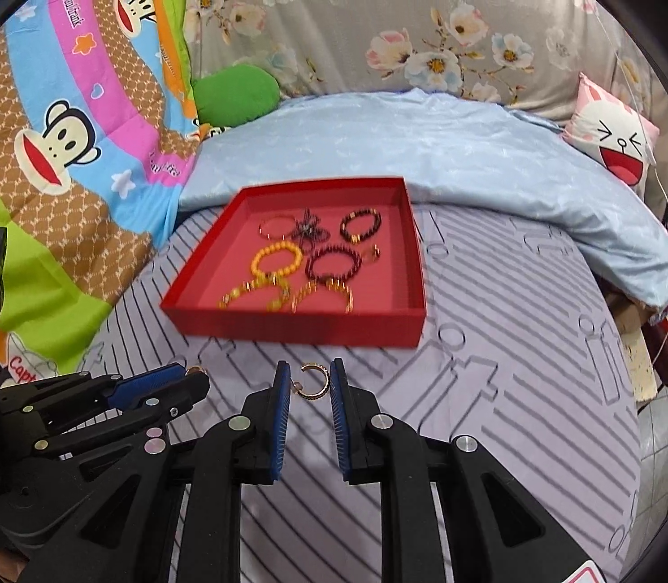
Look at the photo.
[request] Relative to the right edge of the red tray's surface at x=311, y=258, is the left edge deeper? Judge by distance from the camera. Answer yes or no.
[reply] Yes
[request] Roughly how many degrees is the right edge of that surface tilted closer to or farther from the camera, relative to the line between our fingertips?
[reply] Closer to the camera by 10°
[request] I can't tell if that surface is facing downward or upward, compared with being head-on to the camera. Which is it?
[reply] Upward
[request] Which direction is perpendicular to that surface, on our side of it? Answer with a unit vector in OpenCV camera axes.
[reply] (-0.11, -0.68, -0.73)
